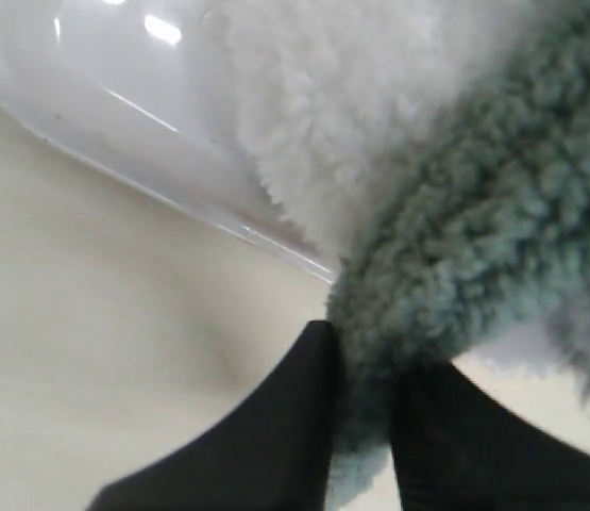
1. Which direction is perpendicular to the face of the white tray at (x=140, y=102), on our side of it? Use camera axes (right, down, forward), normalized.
(0.36, 0.35, -0.87)
